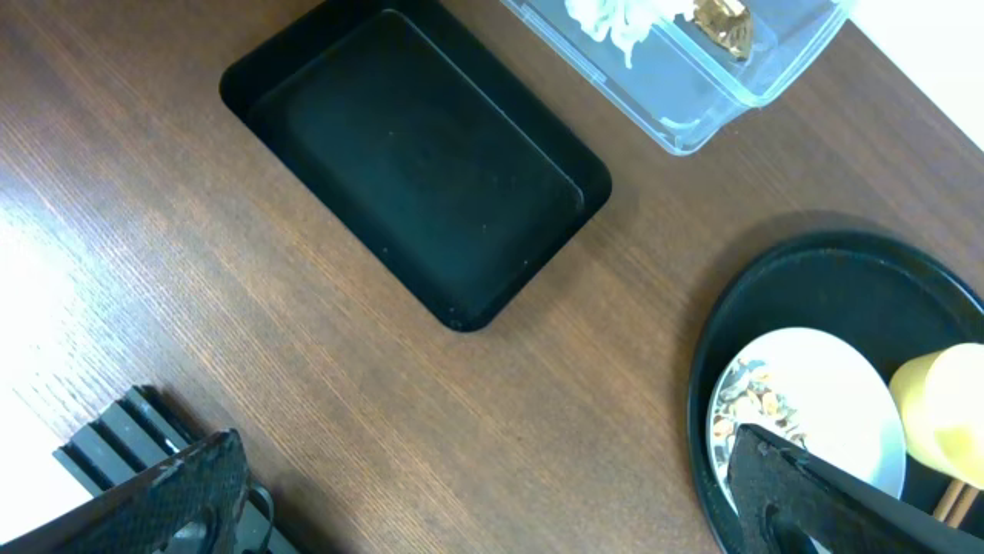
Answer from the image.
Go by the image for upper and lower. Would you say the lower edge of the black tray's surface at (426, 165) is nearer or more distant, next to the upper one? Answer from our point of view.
nearer

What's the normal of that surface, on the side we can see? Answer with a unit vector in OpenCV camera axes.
x=0.18, y=-0.19, z=-0.97

